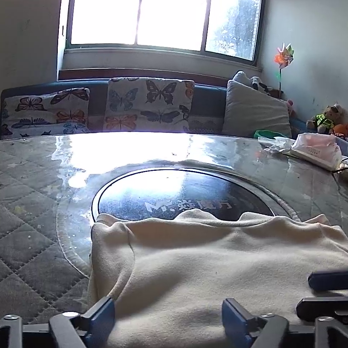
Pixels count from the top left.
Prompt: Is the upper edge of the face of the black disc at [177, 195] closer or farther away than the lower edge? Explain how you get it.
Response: Normal (right, down, forward): [0.12, -0.91, -0.39]
Result: farther away

